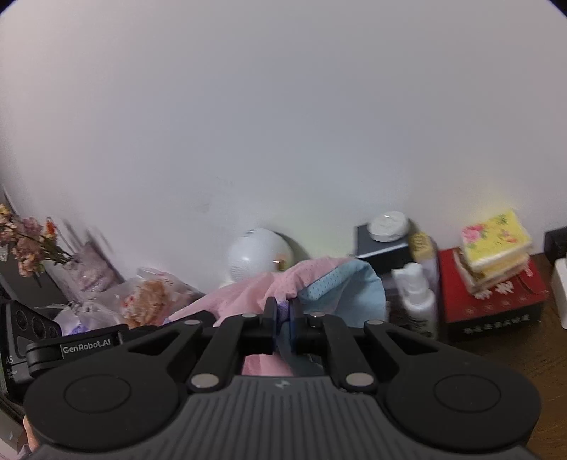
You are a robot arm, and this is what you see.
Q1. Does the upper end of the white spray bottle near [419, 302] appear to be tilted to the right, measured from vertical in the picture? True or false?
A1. False

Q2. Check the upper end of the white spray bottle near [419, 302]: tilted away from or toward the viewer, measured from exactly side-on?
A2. Toward the viewer

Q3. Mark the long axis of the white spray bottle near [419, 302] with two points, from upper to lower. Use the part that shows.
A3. [406, 264] and [430, 340]

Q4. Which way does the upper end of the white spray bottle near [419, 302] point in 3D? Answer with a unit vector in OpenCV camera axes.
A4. (-0.49, -0.84, -0.22)

